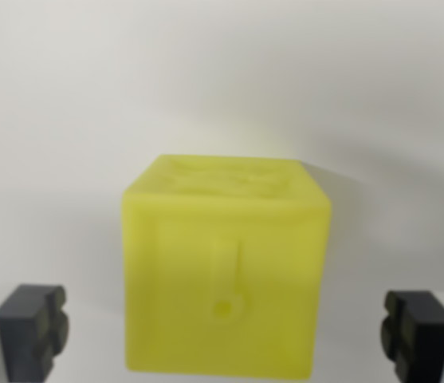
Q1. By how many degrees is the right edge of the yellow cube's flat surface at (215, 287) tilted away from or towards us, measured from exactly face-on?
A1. 3° towards

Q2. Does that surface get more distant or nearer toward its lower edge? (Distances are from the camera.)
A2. more distant

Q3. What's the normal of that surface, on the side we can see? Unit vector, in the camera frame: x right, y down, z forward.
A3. x=-0.03, y=0.28, z=-0.96

